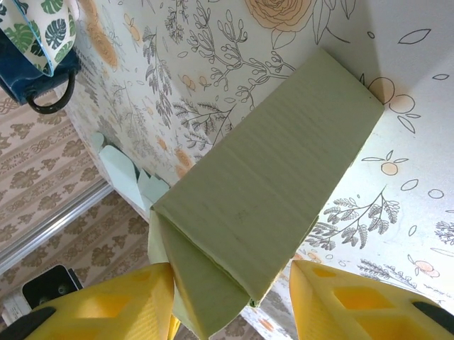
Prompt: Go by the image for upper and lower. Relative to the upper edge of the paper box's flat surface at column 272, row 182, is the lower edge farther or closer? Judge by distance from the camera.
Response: closer

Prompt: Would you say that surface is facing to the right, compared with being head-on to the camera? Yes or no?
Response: yes

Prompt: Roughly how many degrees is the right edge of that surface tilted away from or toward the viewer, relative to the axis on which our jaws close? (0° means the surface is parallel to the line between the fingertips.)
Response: 11 degrees away from the viewer

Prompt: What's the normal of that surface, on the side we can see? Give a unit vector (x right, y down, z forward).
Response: (0.18, -0.32, -0.93)

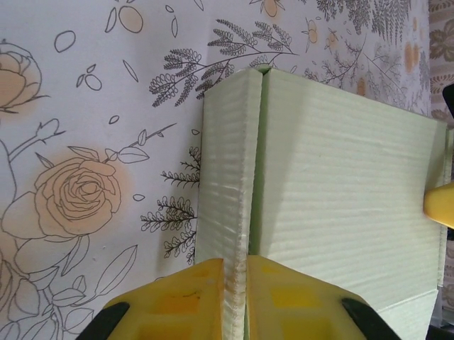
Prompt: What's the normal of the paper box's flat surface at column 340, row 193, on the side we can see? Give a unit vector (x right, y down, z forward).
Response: (0.50, 0.07, -0.87)

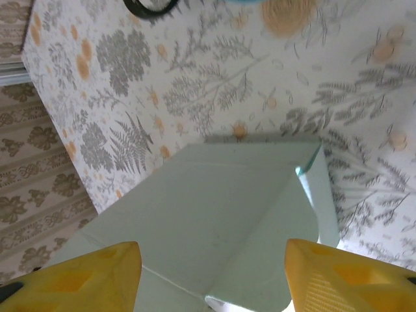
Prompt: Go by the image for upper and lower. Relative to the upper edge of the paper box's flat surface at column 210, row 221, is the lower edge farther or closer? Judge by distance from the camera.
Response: closer

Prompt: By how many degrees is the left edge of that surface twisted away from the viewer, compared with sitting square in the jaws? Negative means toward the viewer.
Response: 21

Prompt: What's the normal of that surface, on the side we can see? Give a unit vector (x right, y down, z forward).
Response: (-0.38, -0.83, -0.41)

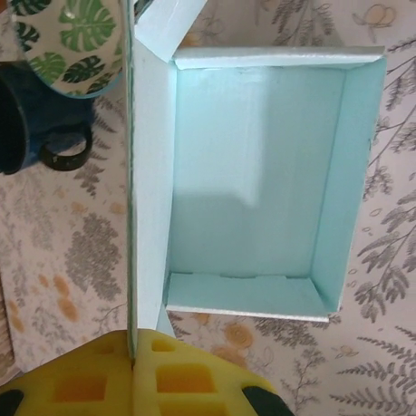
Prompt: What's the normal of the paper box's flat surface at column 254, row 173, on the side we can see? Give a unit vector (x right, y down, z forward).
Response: (-0.02, 0.26, -0.97)

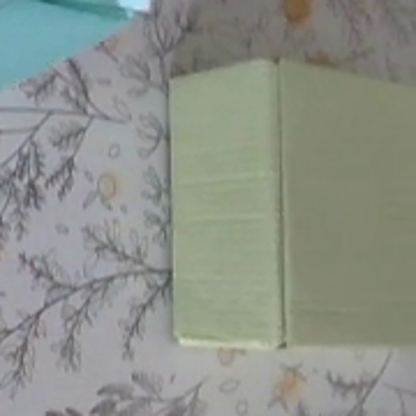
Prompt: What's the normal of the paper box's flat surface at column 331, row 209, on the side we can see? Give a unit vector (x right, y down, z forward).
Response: (0.81, -0.06, -0.59)

